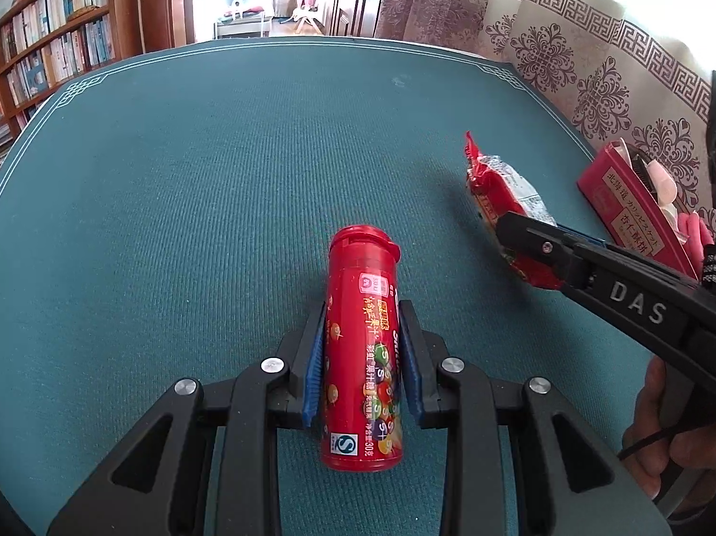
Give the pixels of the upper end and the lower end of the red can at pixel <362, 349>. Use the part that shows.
<363, 225> and <361, 471>
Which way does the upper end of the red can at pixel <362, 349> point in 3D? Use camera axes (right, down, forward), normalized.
(0.01, -0.87, 0.49)
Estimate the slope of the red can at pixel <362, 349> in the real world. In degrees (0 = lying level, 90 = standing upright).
0°.
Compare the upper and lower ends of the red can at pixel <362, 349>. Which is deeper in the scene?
Upper.
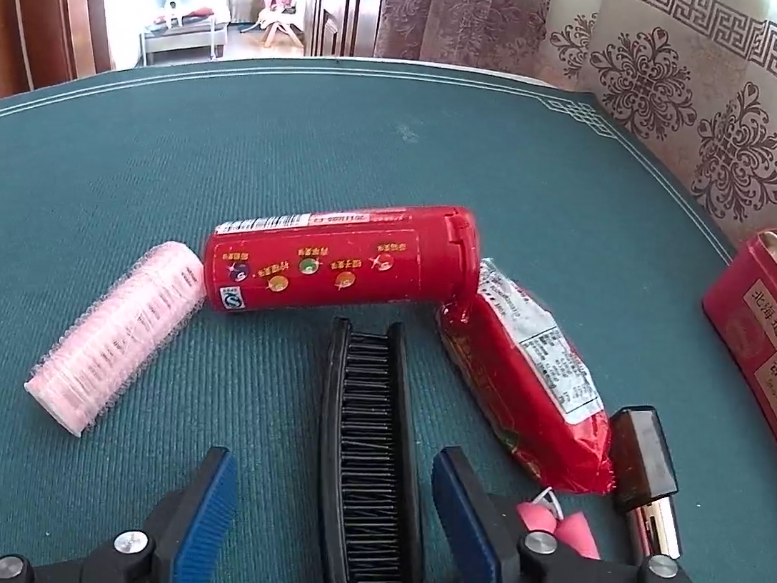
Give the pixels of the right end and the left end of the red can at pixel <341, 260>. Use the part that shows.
<478, 253> and <204, 273>
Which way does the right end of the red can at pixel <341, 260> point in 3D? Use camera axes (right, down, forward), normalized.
(1.00, -0.06, 0.02)
